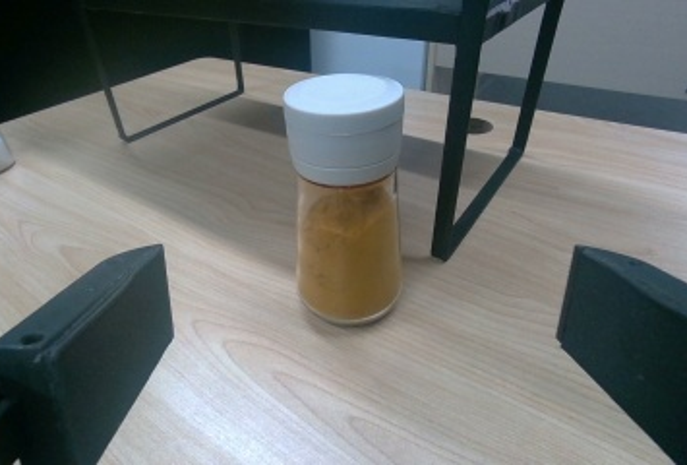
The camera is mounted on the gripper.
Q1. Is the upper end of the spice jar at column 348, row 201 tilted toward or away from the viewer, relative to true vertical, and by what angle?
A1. 0°

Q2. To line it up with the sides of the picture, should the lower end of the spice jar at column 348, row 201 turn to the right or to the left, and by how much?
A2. Turn it to the left by 2°

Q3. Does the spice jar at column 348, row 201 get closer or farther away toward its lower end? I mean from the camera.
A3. Farther away

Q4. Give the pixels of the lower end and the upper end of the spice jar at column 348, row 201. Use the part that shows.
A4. column 352, row 324 and column 344, row 74

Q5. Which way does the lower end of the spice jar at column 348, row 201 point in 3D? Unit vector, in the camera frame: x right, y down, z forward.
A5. [0.04, 0.80, 0.60]

